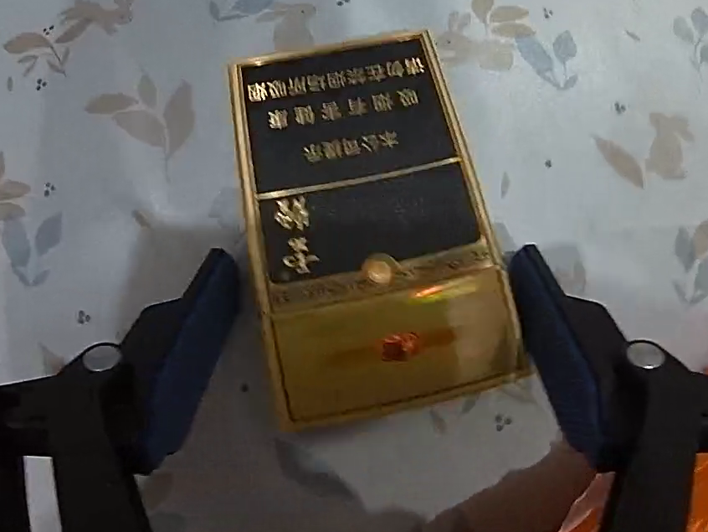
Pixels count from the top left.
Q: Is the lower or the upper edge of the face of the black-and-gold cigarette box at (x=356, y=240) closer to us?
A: lower
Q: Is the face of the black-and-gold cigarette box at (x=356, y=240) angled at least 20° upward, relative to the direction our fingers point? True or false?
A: true
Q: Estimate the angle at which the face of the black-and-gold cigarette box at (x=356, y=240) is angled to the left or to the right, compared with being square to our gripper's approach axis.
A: 0°
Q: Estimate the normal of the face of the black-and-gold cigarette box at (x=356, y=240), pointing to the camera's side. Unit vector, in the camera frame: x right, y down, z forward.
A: [-0.02, -0.22, -0.98]
